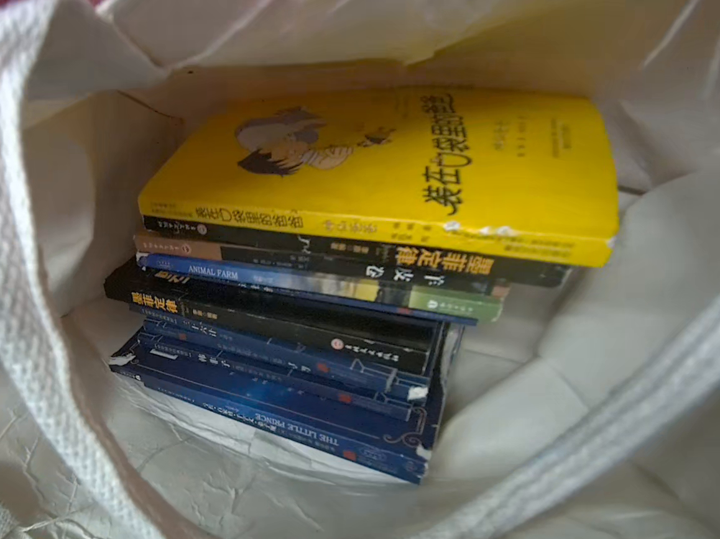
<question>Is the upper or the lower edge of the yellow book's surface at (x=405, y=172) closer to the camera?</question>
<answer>lower</answer>
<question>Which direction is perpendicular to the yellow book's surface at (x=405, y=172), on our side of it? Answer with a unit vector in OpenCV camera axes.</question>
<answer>(0.09, -0.76, -0.65)</answer>
